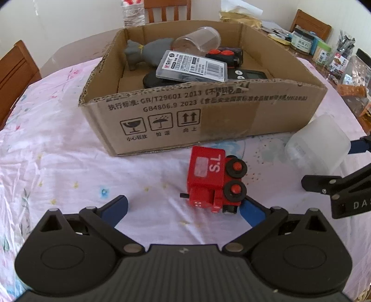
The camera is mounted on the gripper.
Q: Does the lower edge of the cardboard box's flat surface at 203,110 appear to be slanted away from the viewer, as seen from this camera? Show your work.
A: Normal (right, down, forward): (0.17, 0.81, -0.57)
Result: Yes.
